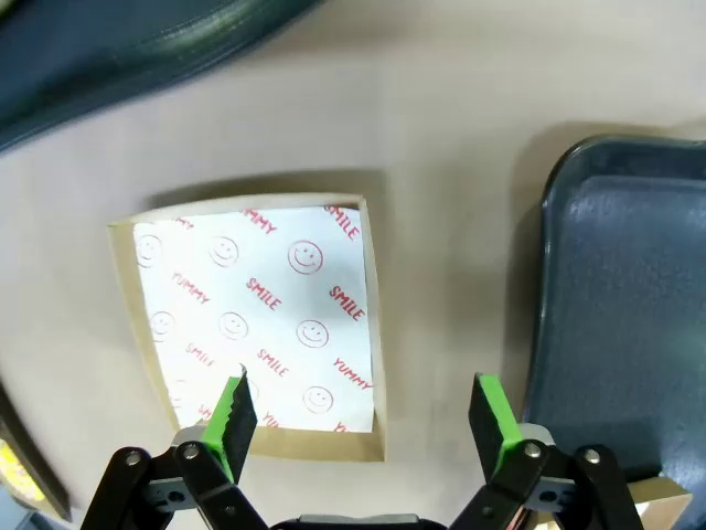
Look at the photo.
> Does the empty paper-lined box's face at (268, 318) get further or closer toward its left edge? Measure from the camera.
Further.
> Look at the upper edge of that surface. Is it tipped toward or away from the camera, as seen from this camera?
Toward.
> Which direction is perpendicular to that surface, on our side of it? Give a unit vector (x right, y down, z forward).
[-0.17, 0.35, -0.92]
